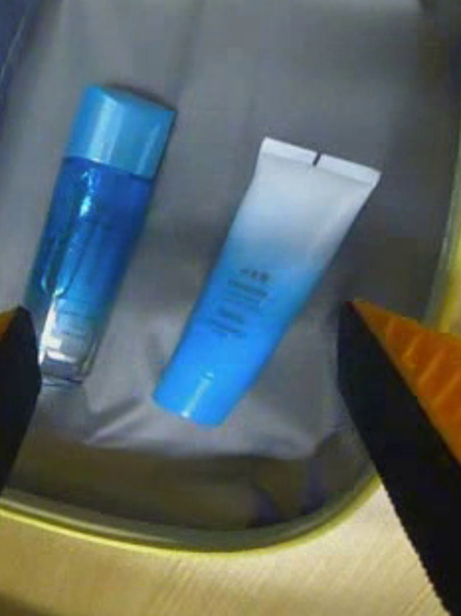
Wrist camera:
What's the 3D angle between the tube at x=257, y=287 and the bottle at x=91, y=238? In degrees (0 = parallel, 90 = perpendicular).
10 deg
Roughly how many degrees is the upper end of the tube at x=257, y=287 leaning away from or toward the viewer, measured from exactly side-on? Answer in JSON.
{"direction": "toward", "degrees": 2}
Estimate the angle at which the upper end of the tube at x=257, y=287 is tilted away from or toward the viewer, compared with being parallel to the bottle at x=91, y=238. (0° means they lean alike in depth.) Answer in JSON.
{"direction": "away", "degrees": 6}
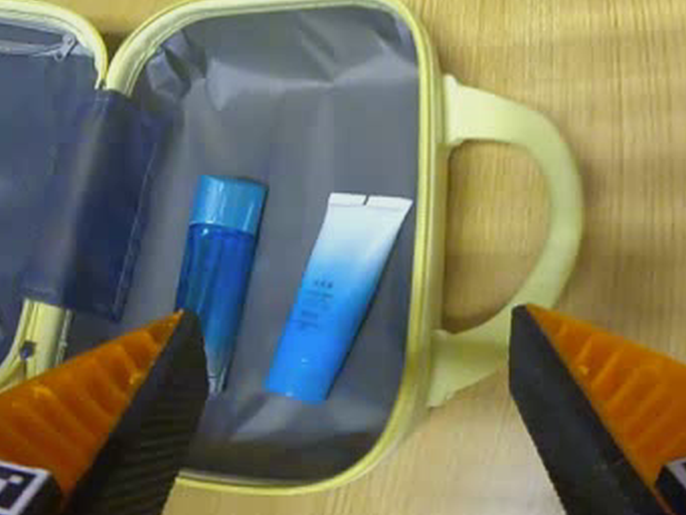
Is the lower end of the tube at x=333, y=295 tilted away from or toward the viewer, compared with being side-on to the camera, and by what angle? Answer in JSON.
{"direction": "toward", "degrees": 7}
